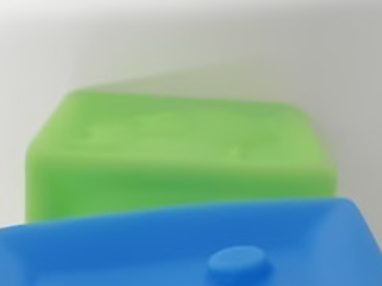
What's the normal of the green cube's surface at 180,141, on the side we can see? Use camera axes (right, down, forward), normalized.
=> x=0.06, y=-0.96, z=-0.26
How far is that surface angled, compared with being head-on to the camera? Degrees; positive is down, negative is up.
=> -75
